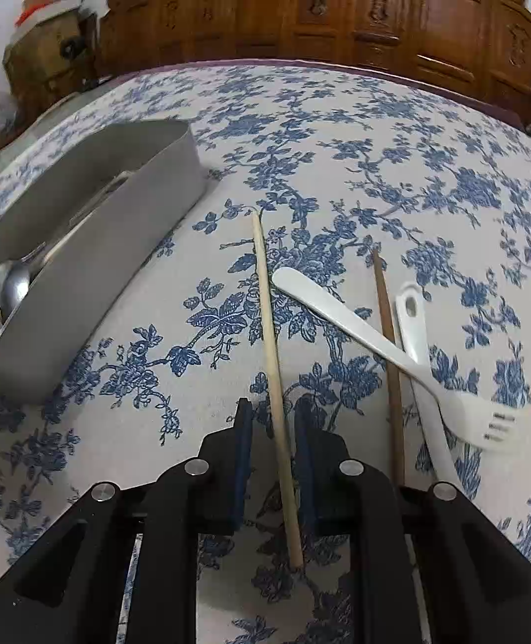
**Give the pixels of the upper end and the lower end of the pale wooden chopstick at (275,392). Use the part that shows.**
(256,213) and (296,568)

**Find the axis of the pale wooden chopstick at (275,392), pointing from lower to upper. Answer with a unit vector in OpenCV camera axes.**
x=-0.09, y=-0.87, z=0.48

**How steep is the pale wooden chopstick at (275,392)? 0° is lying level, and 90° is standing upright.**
1°

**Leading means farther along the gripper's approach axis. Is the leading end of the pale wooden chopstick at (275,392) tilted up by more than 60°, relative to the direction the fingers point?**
no

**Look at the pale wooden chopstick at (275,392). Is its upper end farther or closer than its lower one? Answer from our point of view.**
farther

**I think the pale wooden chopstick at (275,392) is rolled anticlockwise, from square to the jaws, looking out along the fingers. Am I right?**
yes

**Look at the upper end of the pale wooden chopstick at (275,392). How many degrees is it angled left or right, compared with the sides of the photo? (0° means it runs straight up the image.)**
6° left

